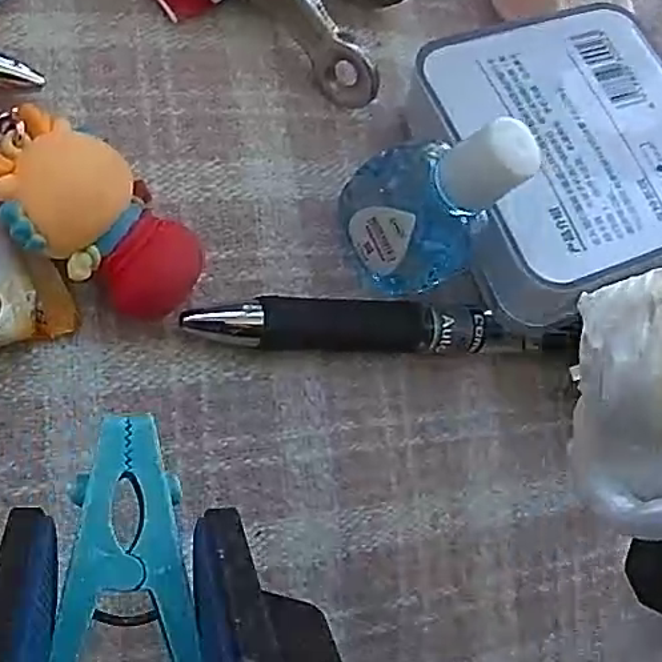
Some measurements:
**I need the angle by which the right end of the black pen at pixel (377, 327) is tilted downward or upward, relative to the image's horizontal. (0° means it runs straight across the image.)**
down by 2°

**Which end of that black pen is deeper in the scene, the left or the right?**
right

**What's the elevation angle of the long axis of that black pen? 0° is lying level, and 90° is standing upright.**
2°

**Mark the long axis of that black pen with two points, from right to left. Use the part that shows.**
(575, 335) and (179, 320)

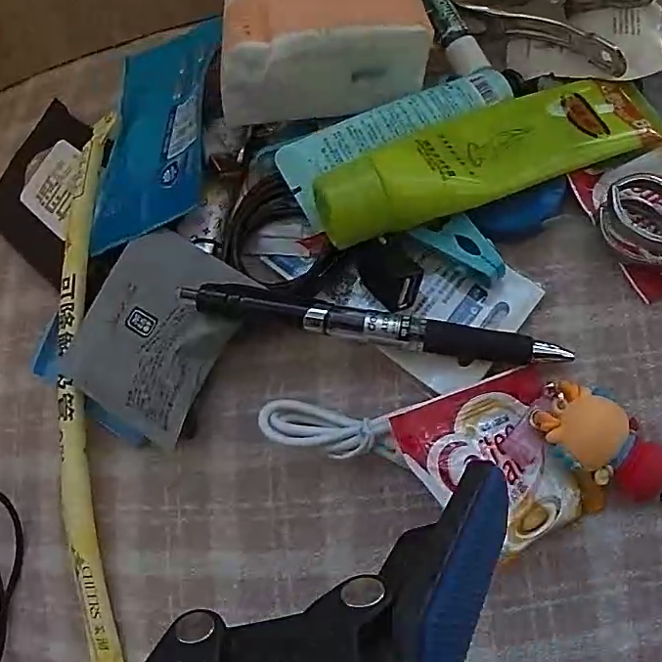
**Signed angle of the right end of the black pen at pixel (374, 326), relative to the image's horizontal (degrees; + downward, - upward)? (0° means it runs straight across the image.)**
10

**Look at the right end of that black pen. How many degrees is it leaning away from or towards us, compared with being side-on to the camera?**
towards by 7°

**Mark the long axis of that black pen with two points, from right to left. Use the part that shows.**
(573, 360) and (179, 288)

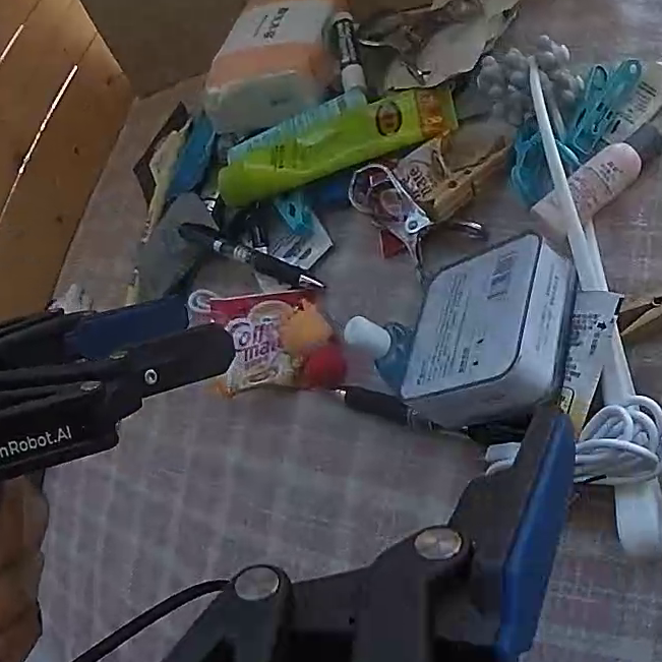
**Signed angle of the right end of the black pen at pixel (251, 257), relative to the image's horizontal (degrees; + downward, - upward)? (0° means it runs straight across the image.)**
23

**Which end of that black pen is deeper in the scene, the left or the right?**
left

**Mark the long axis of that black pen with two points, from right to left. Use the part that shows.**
(324, 287) and (179, 226)

